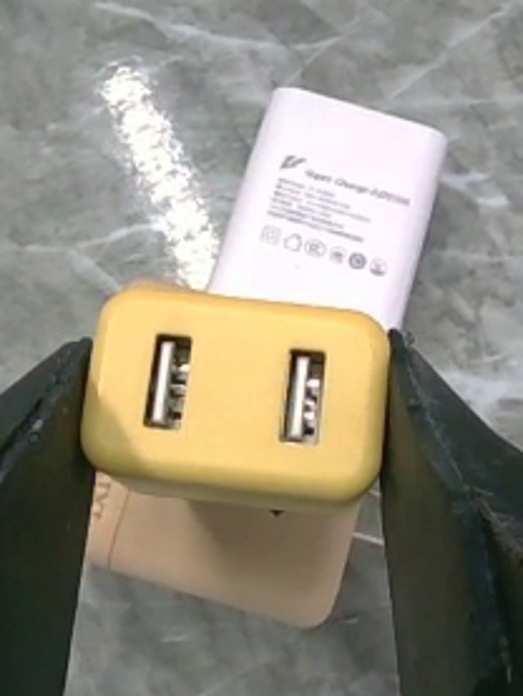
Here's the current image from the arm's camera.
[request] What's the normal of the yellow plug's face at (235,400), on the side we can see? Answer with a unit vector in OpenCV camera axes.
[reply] x=-0.03, y=-0.19, z=-0.98
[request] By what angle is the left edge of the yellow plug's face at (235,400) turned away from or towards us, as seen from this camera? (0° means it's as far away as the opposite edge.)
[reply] 3° away
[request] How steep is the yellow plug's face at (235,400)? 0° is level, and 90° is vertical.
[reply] 3°
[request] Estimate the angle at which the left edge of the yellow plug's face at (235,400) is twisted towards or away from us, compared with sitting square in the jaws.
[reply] 1° away
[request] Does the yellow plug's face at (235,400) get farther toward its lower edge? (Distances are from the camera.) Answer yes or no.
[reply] no
